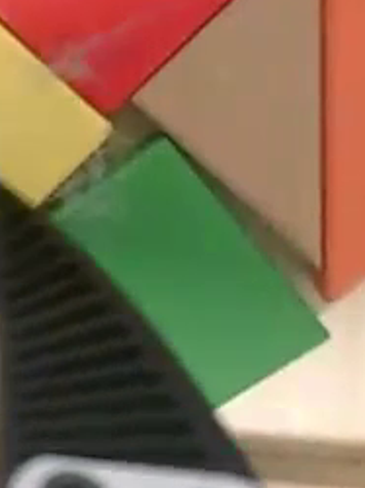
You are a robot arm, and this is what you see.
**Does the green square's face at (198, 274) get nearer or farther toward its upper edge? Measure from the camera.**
nearer

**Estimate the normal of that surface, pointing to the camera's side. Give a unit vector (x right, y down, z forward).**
x=0.07, y=0.31, z=-0.95

